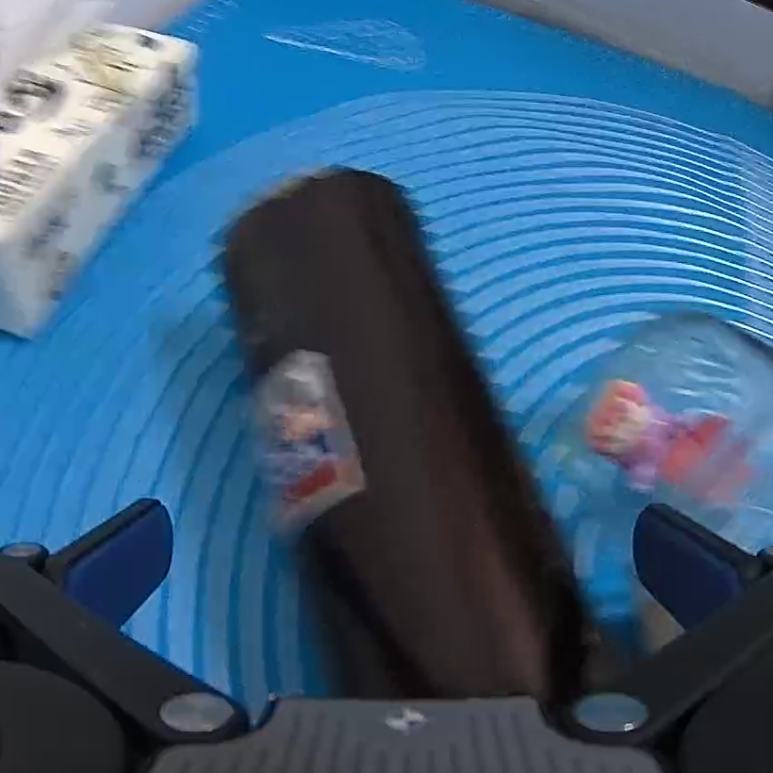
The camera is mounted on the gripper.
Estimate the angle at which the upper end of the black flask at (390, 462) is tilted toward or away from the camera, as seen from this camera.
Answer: 27° away from the camera
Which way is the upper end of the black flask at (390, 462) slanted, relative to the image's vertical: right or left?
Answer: Left
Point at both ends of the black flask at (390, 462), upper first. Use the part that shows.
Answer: (281, 186) and (506, 733)
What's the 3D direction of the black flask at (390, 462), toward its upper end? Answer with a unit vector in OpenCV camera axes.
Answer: x=-0.35, y=-0.81, z=0.47
